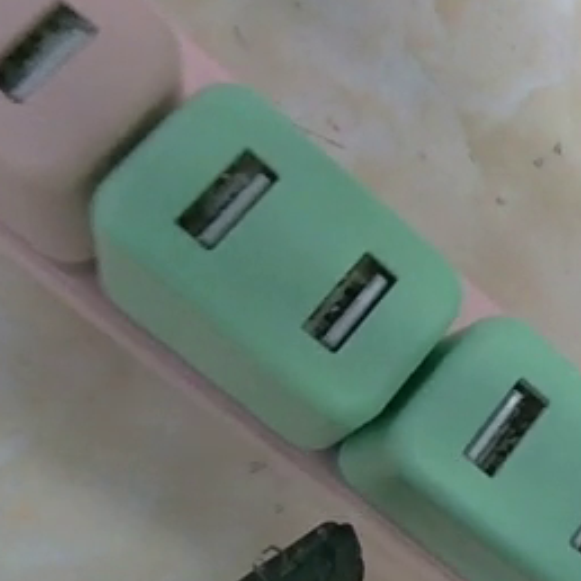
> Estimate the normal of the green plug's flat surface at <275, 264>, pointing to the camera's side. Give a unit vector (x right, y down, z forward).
x=0.09, y=-0.19, z=-0.98
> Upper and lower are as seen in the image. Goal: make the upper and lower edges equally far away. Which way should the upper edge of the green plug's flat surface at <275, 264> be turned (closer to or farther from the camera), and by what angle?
Turn it 12° closer to the camera.
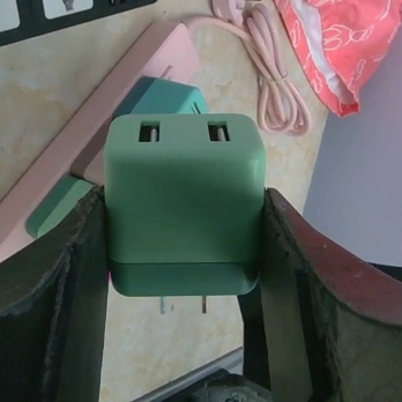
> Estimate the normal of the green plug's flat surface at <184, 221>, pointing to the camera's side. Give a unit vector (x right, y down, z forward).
x=0.06, y=0.50, z=-0.87
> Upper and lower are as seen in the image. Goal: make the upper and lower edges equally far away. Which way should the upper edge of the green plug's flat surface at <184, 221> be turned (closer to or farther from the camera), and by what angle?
Turn it 32° farther from the camera.
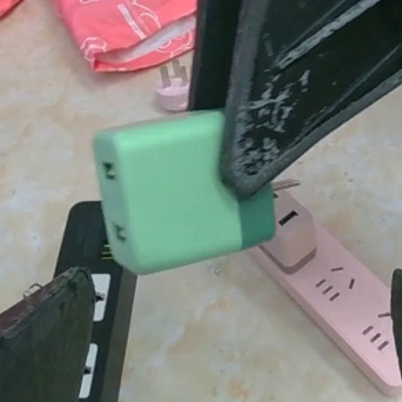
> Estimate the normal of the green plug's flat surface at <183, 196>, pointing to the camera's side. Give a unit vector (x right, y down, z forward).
x=0.36, y=0.11, z=-0.93
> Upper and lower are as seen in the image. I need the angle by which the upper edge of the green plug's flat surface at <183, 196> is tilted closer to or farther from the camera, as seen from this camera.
7° closer.
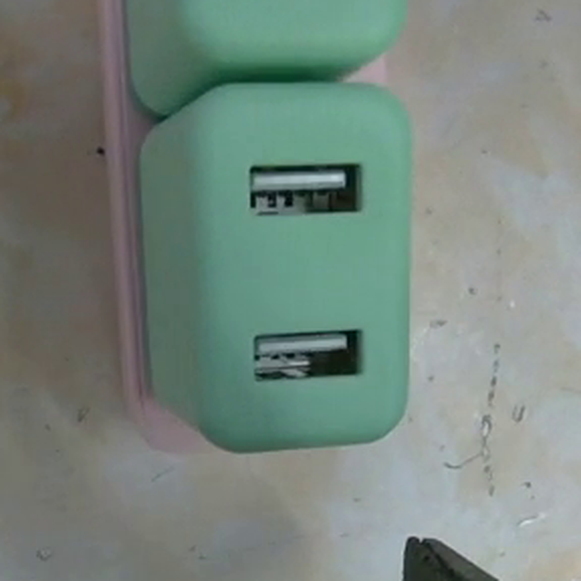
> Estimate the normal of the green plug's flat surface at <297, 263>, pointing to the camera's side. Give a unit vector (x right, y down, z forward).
x=0.27, y=0.03, z=-0.96
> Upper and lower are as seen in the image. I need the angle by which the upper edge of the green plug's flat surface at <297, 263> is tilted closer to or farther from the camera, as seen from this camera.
0°.
